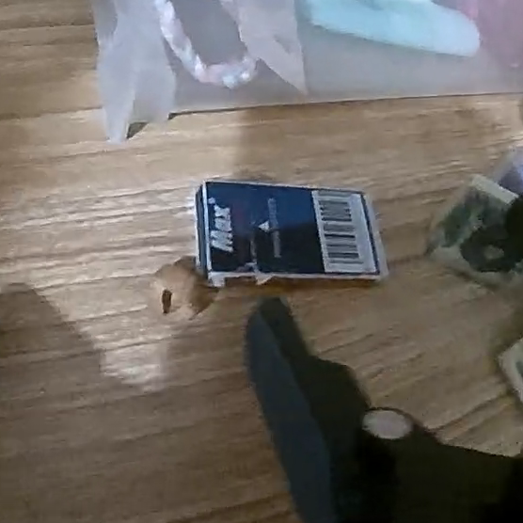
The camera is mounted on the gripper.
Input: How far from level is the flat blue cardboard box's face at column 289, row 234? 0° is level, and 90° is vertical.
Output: 0 deg
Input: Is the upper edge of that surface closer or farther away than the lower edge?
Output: farther away
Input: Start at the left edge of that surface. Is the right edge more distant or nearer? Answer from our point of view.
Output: more distant
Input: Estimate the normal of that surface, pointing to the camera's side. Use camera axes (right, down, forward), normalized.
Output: [0.29, -0.44, -0.85]
